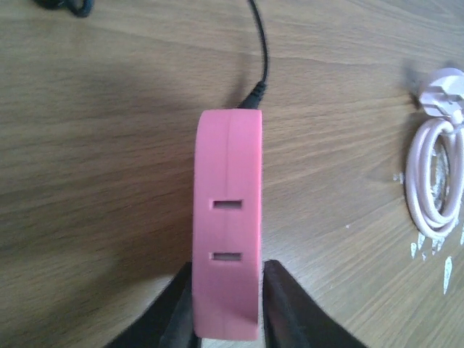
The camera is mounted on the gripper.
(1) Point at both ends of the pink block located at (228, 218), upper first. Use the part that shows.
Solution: (231, 108) and (223, 339)
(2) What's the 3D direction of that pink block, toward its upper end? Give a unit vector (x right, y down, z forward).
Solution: [0.03, -1.00, 0.07]
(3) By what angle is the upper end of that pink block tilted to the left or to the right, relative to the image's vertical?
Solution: 2 degrees right
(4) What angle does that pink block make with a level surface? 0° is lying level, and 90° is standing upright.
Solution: 2 degrees
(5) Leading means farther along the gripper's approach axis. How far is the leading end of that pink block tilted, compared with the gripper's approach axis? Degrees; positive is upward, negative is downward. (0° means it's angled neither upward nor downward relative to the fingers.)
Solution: 61
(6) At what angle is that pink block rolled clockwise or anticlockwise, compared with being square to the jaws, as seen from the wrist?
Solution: 3 degrees clockwise
